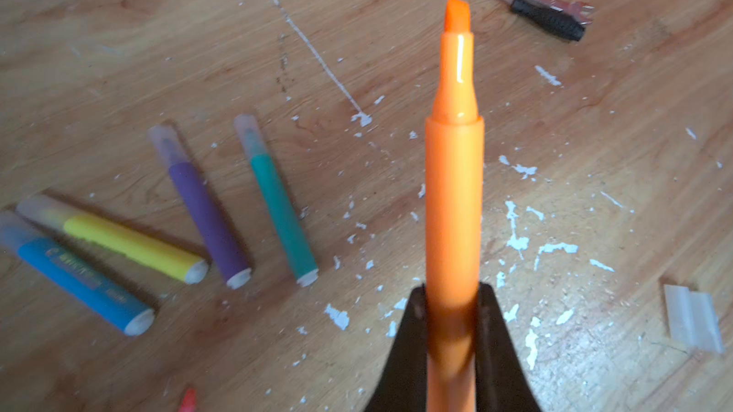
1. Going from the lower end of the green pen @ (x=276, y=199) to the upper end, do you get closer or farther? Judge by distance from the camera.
farther
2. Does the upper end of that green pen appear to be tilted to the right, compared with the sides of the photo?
nope
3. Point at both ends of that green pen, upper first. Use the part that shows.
(x=241, y=114) and (x=311, y=283)
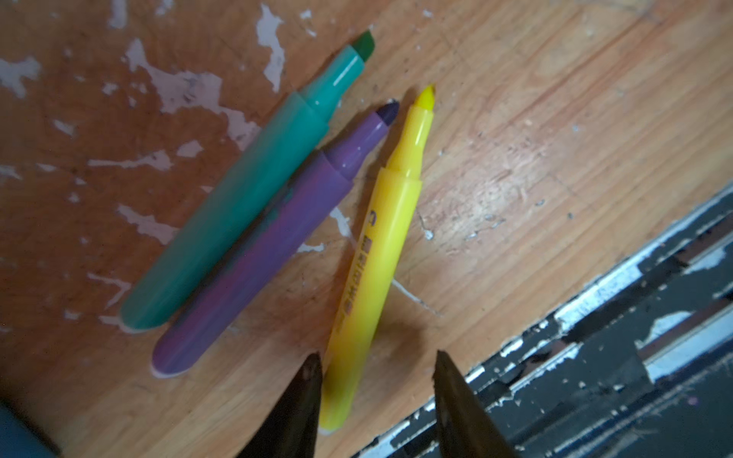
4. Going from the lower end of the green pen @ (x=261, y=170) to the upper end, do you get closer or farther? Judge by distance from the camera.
closer
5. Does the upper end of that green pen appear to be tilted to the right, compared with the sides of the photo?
yep
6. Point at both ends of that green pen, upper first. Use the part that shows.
(x=371, y=35) and (x=130, y=331)
